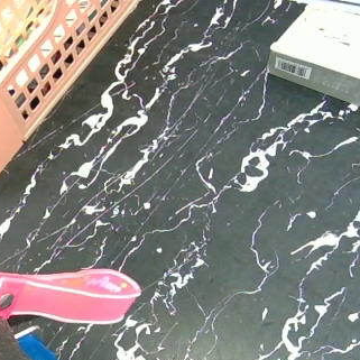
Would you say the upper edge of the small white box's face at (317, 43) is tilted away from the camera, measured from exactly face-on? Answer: yes
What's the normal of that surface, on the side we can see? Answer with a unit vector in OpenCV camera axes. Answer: x=-0.10, y=-0.46, z=-0.88
